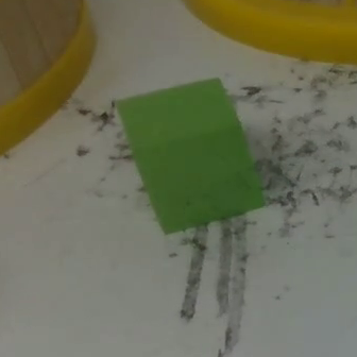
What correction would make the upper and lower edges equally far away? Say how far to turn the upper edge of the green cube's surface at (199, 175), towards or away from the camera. turn it away from the camera by 30°
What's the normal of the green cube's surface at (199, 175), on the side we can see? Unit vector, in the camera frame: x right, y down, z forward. (0.09, 0.50, -0.86)
